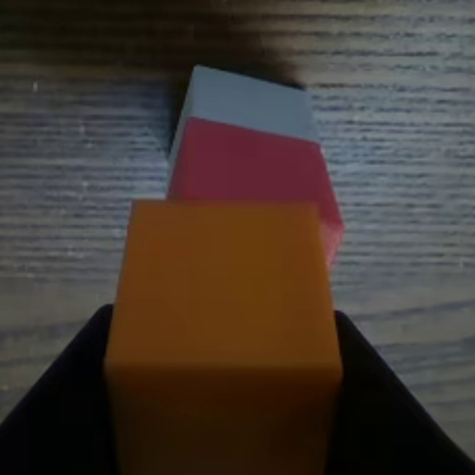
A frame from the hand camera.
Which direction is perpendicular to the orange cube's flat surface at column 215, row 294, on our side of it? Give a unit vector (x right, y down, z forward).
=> (0.05, -0.70, -0.71)
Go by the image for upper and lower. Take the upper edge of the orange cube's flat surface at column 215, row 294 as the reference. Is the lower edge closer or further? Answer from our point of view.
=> Closer.
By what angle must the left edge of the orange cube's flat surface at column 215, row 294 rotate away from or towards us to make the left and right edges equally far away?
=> Turn it away from us by 2°.
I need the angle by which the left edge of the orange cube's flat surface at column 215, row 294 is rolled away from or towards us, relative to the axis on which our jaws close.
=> Towards by 3°.
